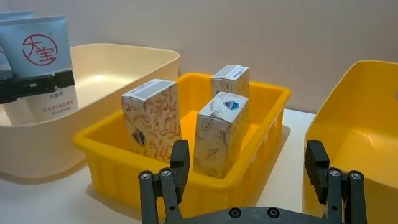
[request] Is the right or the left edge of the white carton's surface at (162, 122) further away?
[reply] Right
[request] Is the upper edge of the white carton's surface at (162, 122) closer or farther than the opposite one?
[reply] Closer
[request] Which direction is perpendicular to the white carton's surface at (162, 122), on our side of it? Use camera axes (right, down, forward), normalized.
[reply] x=0.86, y=0.17, z=-0.49
